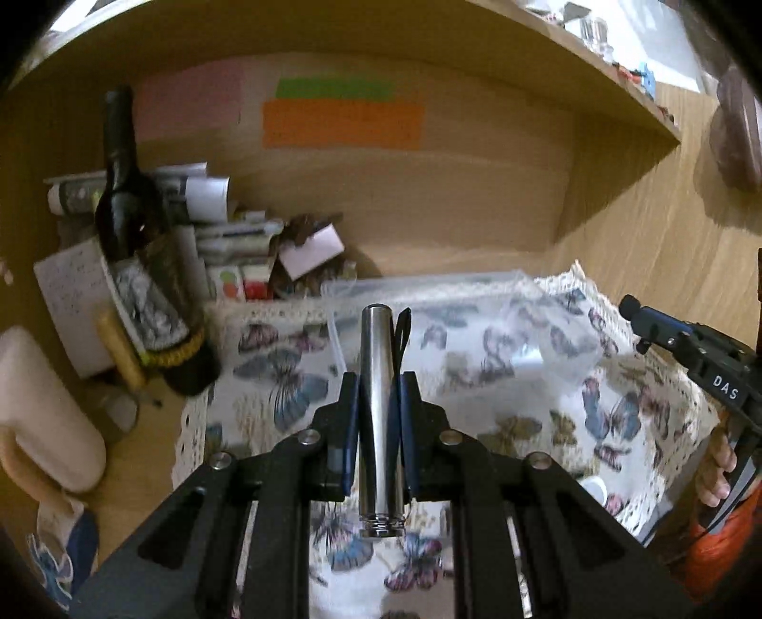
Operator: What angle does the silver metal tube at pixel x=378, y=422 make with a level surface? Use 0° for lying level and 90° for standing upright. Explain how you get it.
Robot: Ends: lower x=382, y=537; upper x=374, y=304
Axis, upper to lower (right, down, forward): [0.04, 0.75, -0.66]
Up: [0.08, -0.80, -0.60]
Result: 11°
